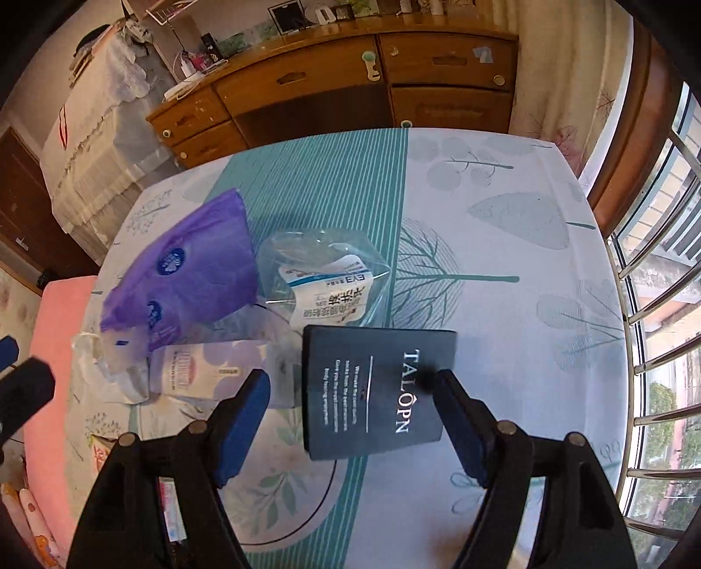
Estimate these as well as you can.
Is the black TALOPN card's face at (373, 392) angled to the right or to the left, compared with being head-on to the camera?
To the right

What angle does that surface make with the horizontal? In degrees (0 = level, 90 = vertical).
36°

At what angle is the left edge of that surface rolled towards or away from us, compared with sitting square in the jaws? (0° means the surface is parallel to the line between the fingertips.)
Towards us by 14°

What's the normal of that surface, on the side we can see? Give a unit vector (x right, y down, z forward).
x=0.24, y=-0.05, z=-0.97

